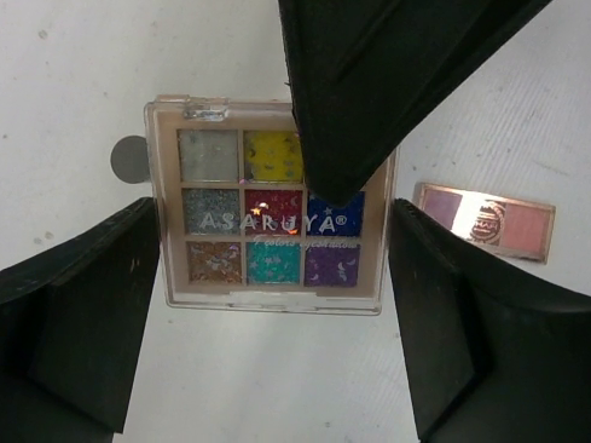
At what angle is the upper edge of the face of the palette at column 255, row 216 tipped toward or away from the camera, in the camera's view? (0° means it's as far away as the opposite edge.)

toward the camera by 29 degrees

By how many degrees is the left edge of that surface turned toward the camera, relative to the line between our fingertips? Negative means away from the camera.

-1

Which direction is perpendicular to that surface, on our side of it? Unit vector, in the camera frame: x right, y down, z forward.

(-0.02, 0.50, -0.87)

